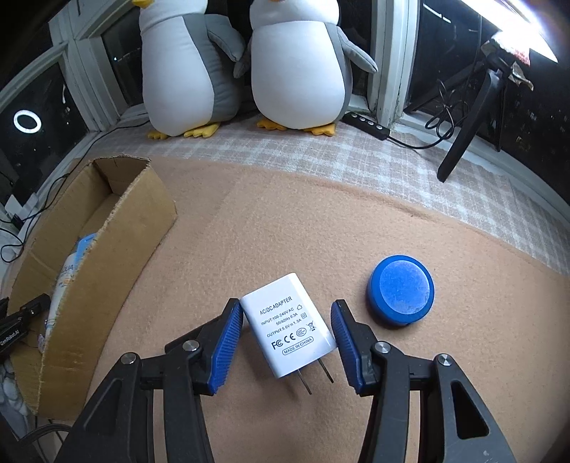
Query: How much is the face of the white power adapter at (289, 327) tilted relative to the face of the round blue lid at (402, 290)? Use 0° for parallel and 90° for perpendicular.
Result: 3°
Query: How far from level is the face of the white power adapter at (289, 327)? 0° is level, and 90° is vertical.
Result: 1°
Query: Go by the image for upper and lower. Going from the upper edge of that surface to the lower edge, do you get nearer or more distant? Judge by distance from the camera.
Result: nearer
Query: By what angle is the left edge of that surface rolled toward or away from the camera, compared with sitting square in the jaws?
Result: away from the camera by 4°
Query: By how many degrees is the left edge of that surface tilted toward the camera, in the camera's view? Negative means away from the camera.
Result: -3
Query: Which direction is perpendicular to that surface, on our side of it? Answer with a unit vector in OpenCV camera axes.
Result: x=-0.06, y=-0.58, z=-0.81
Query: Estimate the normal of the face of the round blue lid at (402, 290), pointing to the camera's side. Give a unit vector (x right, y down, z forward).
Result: x=-0.09, y=-0.55, z=-0.83
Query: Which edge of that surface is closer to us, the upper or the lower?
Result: the lower edge
